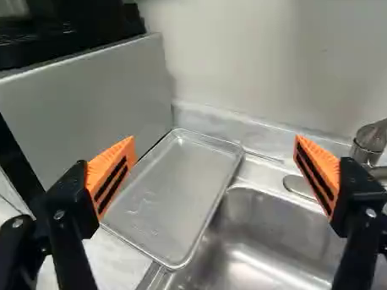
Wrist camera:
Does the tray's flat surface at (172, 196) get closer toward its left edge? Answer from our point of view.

No.

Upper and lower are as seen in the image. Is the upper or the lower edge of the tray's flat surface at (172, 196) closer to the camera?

The lower edge.

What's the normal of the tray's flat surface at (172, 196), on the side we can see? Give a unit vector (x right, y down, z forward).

(-0.08, -0.75, -0.66)

